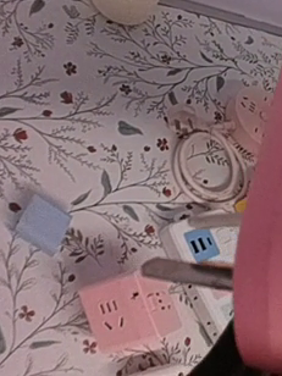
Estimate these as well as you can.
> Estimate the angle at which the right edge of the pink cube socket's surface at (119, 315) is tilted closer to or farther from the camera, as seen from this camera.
28° closer to the camera
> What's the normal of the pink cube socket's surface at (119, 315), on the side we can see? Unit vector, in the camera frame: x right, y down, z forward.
(-0.40, -0.14, -0.90)
